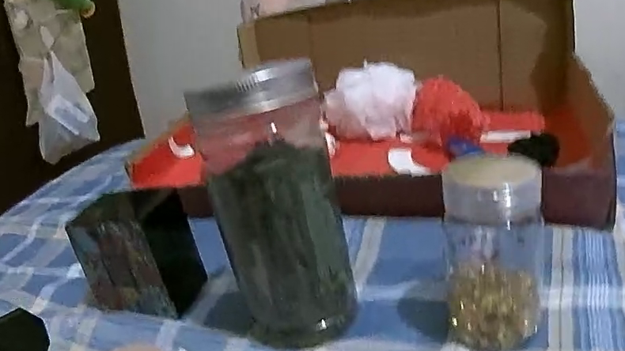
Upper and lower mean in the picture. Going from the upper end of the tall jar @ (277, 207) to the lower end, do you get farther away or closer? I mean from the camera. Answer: farther away
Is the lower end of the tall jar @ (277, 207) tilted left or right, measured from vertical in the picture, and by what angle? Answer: 13° right
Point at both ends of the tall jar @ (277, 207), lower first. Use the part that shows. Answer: (313, 345) and (249, 67)
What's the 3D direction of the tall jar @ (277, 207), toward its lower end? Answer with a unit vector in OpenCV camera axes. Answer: (0.18, 0.93, 0.32)
